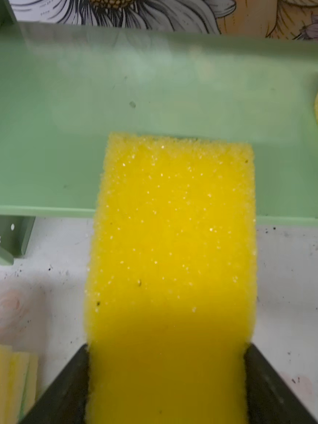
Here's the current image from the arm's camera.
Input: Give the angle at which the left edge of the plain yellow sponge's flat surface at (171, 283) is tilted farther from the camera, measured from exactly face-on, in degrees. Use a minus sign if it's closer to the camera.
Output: 0
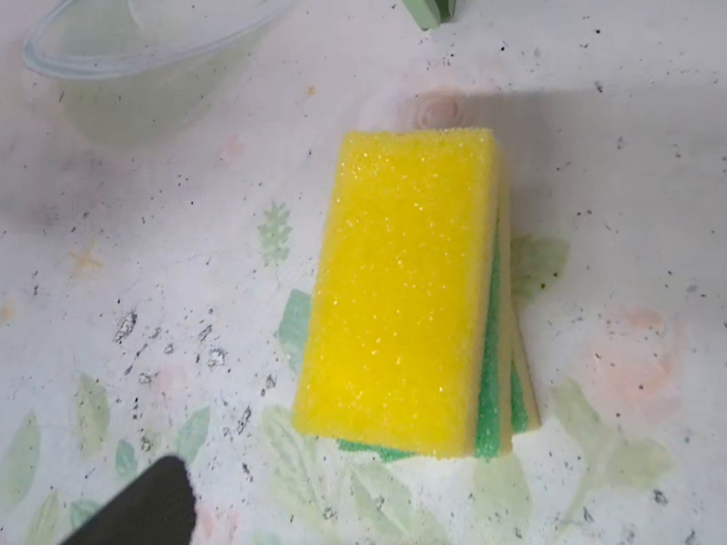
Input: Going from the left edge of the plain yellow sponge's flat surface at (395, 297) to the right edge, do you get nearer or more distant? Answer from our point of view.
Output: Nearer
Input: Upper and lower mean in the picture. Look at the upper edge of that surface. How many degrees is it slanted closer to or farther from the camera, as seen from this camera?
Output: 9° farther from the camera
